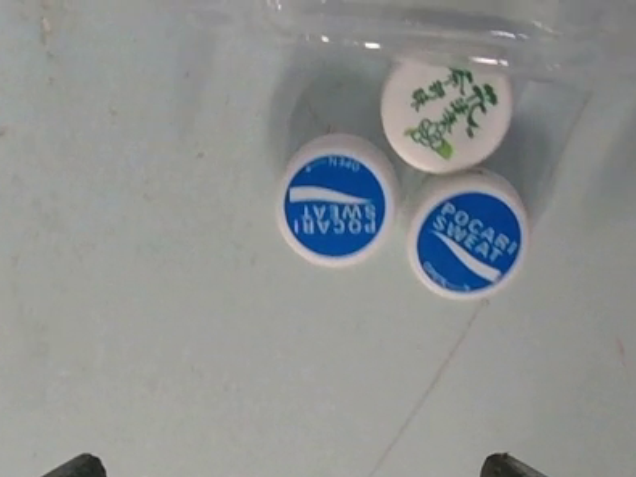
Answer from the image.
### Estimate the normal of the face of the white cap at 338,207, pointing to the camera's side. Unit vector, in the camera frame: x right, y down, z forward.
(-0.10, 0.22, -0.97)

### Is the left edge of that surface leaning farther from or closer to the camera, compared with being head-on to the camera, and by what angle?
4° farther from the camera

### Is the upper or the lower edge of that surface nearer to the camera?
the upper edge

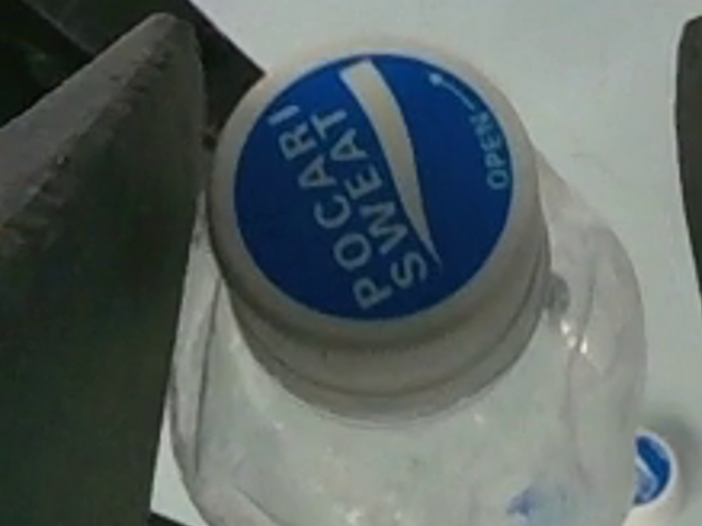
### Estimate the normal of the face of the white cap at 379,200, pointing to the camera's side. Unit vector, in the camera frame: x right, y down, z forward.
(-0.05, -0.11, -0.99)

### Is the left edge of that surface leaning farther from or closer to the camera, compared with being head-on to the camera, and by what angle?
2° farther from the camera

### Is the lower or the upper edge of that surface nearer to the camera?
the lower edge

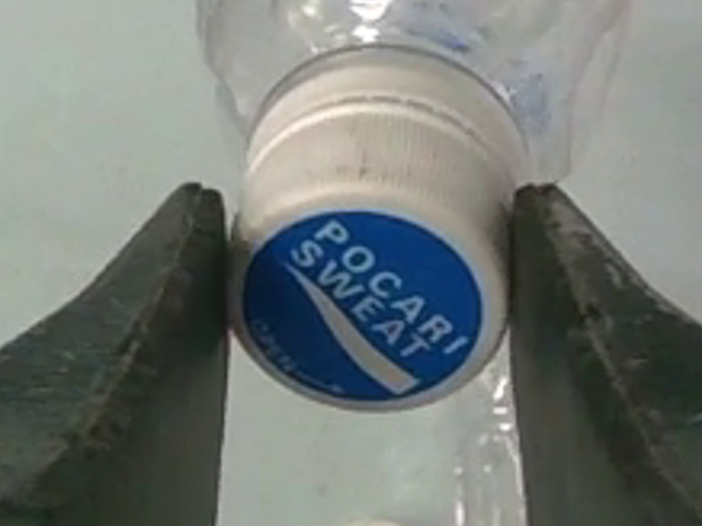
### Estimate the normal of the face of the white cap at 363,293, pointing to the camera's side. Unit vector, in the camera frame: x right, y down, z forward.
(-0.07, 0.49, -0.87)

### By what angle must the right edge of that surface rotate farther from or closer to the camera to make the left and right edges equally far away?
turn it 4° farther from the camera

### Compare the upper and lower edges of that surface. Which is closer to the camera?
the upper edge

